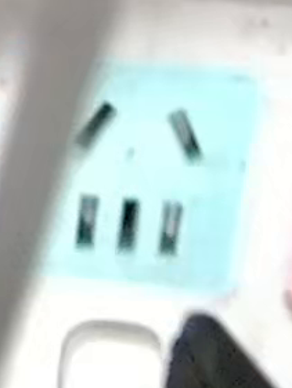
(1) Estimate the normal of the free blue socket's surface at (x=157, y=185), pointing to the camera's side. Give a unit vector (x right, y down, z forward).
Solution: (0.22, 0.50, -0.84)
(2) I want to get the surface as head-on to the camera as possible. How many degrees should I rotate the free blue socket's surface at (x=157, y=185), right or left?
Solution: turn it 15 deg left
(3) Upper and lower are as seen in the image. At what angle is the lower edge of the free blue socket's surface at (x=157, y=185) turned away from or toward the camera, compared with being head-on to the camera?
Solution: 30 deg away
